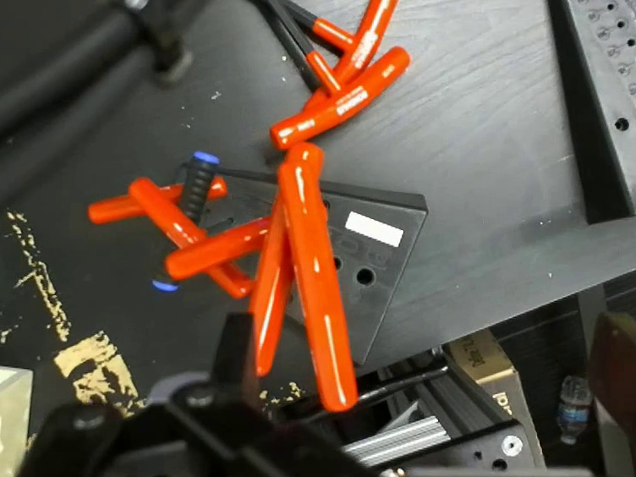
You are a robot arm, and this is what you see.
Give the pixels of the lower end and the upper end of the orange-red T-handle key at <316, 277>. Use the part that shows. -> <343, 410> and <289, 145>
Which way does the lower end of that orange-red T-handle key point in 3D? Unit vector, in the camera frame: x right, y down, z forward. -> [0.20, 0.98, 0.01]
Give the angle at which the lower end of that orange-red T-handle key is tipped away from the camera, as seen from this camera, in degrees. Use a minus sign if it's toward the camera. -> 4
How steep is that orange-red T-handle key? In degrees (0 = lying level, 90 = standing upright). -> 3 degrees
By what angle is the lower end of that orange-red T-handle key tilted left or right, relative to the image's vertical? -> Right by 12 degrees
